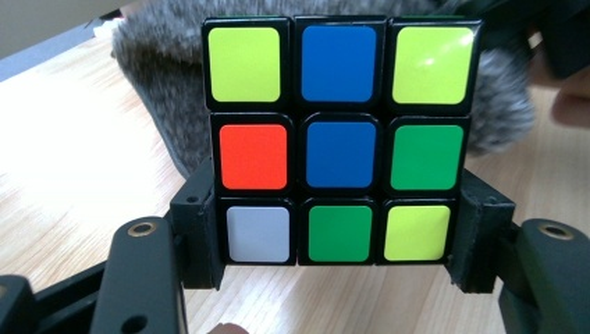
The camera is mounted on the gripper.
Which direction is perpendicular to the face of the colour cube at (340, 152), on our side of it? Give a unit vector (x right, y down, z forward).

[-0.02, 0.29, -0.96]

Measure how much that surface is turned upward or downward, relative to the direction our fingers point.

2° upward

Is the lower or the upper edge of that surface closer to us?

The upper edge

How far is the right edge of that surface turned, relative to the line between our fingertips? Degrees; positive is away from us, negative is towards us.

-1

